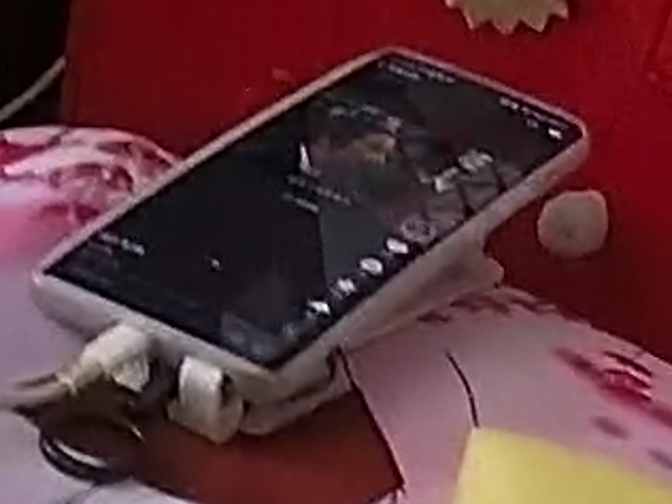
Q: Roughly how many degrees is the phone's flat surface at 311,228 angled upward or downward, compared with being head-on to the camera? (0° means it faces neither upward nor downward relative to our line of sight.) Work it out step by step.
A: Normal (right, down, forward): [0.08, -0.79, -0.61]
Result: upward by 54 degrees
